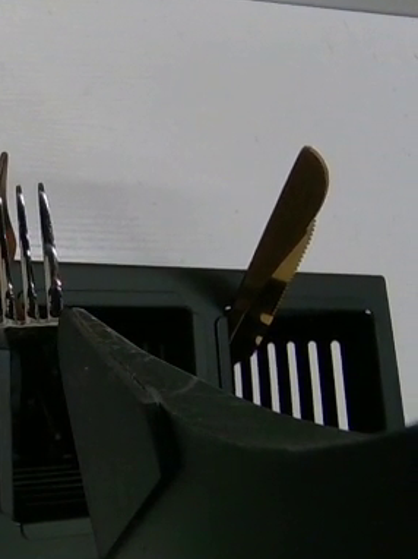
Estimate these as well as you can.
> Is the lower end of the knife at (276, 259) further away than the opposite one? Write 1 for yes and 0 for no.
1
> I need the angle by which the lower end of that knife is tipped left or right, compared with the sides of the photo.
23° left
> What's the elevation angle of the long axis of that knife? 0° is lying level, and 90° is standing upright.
50°
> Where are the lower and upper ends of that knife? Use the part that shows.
(232, 362) and (322, 149)
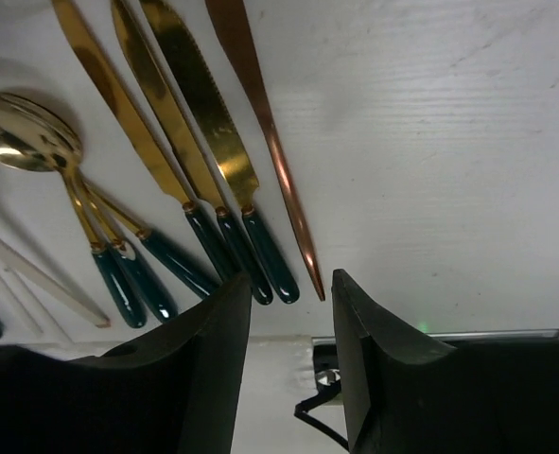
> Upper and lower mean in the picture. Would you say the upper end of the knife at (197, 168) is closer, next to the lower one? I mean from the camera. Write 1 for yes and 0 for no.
1
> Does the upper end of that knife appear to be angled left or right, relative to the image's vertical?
left
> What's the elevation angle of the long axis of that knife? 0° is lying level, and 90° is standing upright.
2°
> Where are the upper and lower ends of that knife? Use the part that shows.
(108, 1) and (269, 302)
